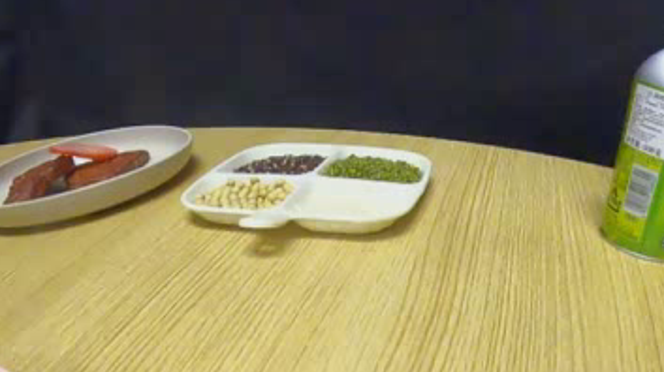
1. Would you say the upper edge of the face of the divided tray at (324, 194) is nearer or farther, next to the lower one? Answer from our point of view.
Farther
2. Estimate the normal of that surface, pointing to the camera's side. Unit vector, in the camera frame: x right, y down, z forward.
[-0.04, -0.92, -0.40]
